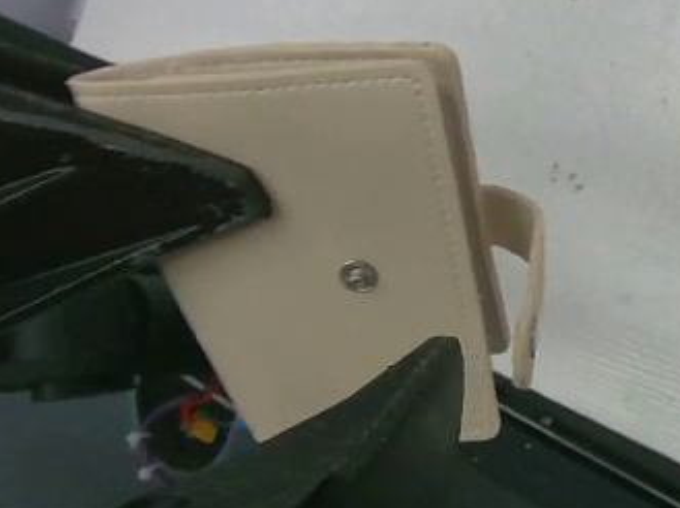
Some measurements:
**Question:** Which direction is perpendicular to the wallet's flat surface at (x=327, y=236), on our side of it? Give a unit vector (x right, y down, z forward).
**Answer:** x=-0.28, y=0.55, z=-0.79

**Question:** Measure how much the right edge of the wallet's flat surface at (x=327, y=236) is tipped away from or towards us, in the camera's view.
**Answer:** 20 deg towards

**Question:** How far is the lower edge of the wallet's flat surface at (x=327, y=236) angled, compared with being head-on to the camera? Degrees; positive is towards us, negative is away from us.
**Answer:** -34

